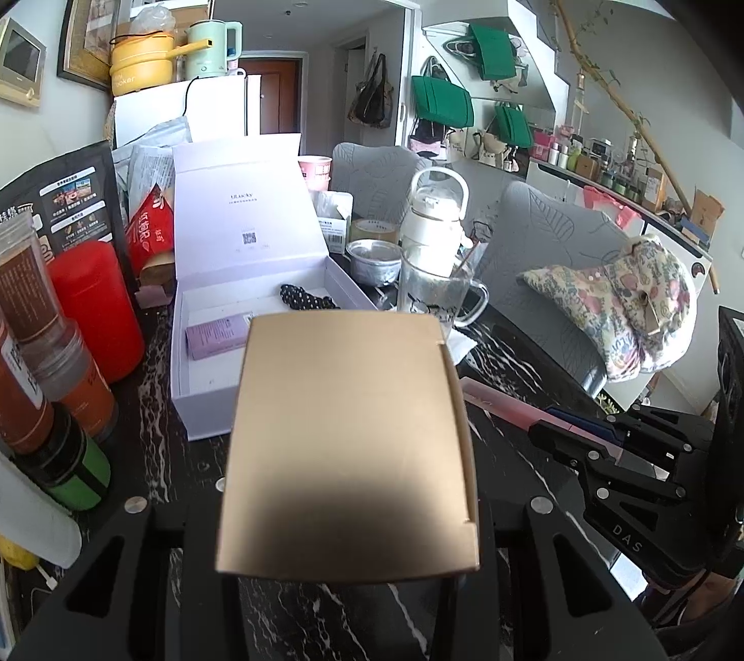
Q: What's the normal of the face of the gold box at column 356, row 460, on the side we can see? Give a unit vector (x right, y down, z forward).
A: x=0.07, y=-0.70, z=-0.71
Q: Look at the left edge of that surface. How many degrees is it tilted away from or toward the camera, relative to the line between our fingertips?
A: away by 2 deg
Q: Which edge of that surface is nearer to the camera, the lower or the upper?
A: lower
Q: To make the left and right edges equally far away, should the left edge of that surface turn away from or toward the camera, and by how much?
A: turn it away from the camera by 2 deg
